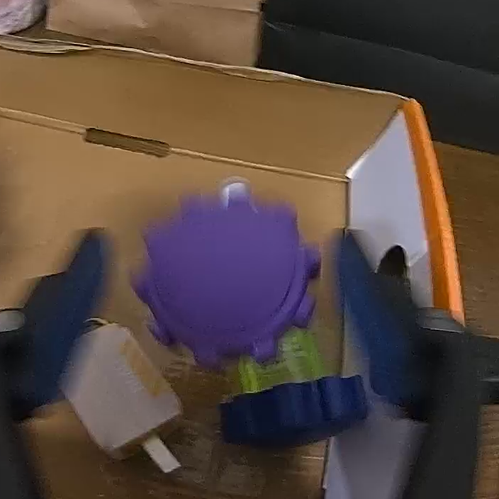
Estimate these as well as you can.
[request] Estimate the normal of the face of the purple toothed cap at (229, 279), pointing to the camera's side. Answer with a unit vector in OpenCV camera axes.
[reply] (0.08, -0.31, -0.95)
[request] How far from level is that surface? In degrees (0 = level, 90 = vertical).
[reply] 16°
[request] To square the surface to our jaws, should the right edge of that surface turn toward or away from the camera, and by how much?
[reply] Turn it toward the camera by 1°
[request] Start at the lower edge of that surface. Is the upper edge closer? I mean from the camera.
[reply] No
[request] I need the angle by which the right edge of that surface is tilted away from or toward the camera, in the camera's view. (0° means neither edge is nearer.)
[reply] Away by 2°
